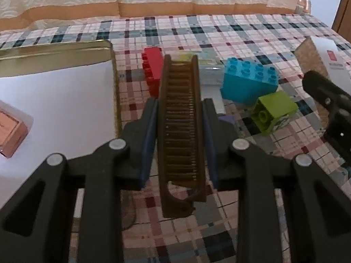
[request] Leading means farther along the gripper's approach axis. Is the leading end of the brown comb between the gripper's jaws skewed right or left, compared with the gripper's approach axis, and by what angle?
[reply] Left by 3°.
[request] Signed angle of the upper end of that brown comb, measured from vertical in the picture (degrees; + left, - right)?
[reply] 3
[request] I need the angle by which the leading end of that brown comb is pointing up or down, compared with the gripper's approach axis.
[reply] Up by 35°.
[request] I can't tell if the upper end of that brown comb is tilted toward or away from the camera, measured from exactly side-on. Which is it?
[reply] Away.
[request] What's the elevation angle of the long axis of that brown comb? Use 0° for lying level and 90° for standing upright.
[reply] 16°.
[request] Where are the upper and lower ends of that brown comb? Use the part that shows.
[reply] 175,53 and 185,218
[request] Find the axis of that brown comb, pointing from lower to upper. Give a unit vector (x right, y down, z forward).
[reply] (-0.04, -0.95, 0.31)
